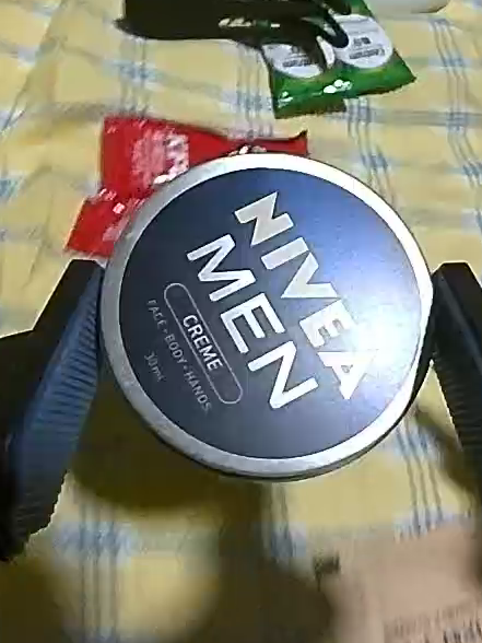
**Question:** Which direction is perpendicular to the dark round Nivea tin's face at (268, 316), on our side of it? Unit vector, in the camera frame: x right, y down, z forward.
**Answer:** [0.00, -0.19, -0.98]

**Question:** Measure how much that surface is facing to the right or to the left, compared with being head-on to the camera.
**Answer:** right by 2°

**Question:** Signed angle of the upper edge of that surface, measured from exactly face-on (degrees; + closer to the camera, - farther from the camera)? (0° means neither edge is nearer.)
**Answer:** -11

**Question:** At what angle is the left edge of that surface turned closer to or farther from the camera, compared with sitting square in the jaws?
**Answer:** closer by 1°

